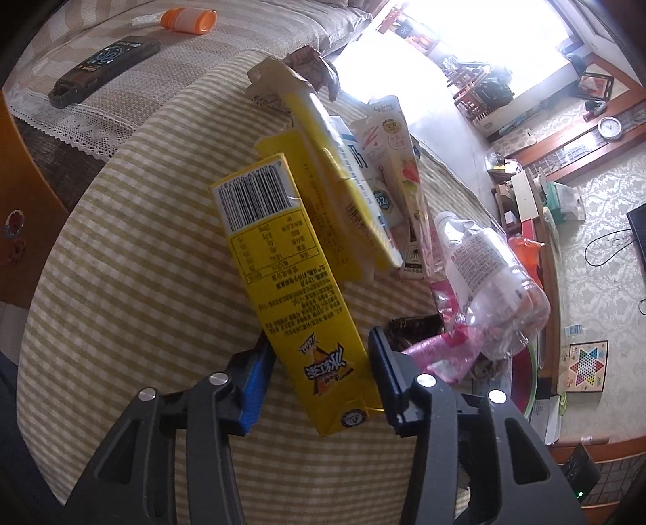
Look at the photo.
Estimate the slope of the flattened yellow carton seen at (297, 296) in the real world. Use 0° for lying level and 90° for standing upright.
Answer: 5°
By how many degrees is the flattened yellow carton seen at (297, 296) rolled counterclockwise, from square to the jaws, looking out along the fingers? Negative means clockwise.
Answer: 22
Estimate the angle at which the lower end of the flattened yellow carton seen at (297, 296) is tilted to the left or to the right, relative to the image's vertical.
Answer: 22° to the right
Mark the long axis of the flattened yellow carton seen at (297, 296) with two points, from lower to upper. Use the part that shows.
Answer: (354, 427) and (247, 163)
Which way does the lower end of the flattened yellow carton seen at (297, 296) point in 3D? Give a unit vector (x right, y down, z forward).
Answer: x=0.37, y=0.93, z=0.00
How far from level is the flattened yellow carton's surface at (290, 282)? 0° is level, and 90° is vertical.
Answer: 28°
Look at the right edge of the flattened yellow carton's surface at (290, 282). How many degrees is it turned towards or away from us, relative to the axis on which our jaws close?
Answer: 3° away from us
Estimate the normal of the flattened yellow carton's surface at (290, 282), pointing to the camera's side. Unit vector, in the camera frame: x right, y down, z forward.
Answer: x=0.07, y=-0.03, z=-1.00
